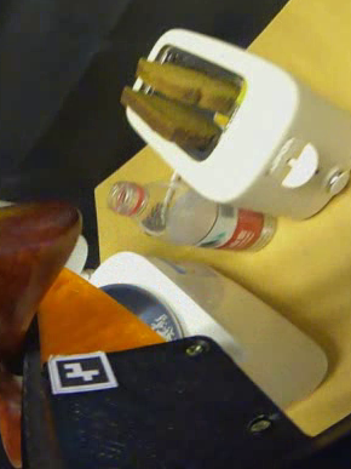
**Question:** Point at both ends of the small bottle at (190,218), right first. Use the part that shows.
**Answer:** (271,239) and (108,193)

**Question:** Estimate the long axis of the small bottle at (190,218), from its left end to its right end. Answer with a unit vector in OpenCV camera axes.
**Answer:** [0.75, 0.24, 0.62]

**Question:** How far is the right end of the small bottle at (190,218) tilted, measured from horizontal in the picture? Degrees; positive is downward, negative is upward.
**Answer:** 16

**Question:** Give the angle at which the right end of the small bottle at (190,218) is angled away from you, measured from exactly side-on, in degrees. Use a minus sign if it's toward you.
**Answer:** 42

